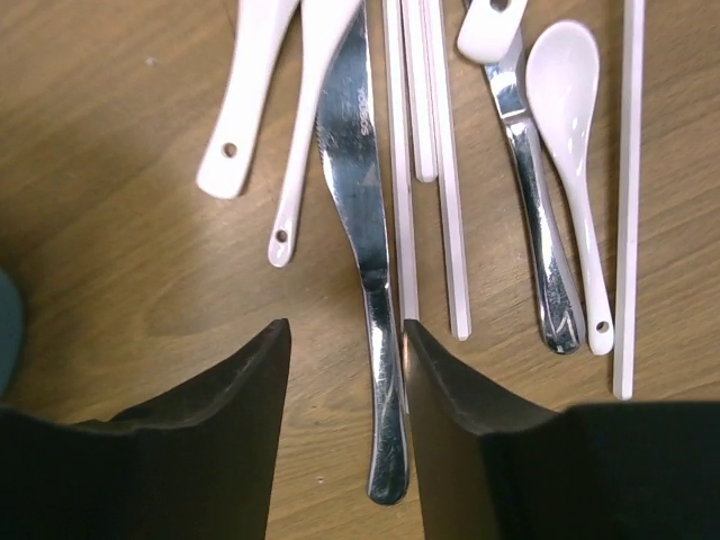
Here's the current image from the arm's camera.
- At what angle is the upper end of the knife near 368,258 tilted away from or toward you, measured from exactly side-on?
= toward by 17°
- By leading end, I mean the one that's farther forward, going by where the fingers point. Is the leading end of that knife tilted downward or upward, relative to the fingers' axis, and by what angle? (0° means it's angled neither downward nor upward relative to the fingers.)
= up by 55°
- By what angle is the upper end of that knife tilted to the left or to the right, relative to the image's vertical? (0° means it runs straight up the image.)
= left by 8°
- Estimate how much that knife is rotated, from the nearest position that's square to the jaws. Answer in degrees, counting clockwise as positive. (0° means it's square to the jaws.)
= -9
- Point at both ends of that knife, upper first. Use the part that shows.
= 333,6 and 402,503
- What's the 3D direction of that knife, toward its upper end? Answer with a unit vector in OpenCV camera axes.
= x=-0.14, y=-0.96, z=-0.24
